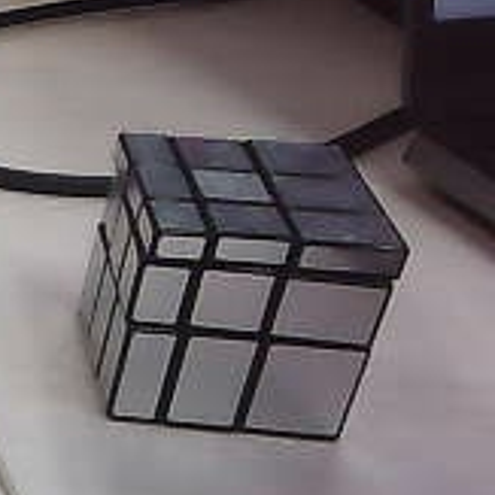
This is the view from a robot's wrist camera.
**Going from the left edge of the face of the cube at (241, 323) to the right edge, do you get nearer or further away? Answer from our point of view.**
further away

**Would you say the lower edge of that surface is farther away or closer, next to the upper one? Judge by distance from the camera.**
farther away

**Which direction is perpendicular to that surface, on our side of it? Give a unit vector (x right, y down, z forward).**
x=0.21, y=0.48, z=-0.85

